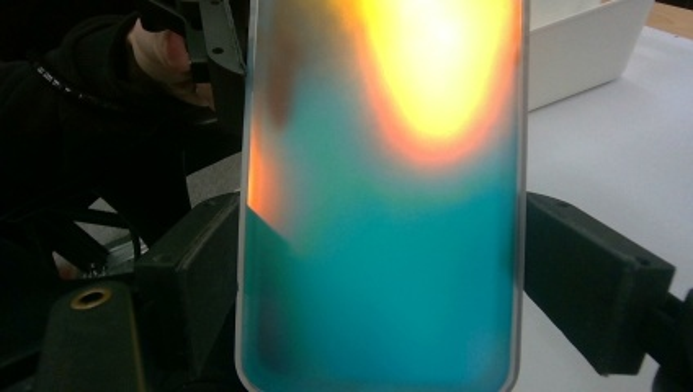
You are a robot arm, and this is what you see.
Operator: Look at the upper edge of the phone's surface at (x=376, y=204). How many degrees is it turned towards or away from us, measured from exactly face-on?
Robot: 1 deg away from us
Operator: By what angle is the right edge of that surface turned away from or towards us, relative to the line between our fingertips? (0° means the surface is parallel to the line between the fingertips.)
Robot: 0 deg
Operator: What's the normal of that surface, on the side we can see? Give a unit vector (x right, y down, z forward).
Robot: [0.00, -0.05, -1.00]
